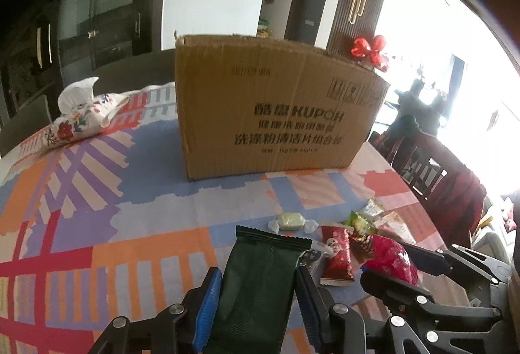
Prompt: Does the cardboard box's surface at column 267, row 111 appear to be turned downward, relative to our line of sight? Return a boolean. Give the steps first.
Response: Normal (right, down, forward): [0.27, 0.71, -0.65]
Result: true

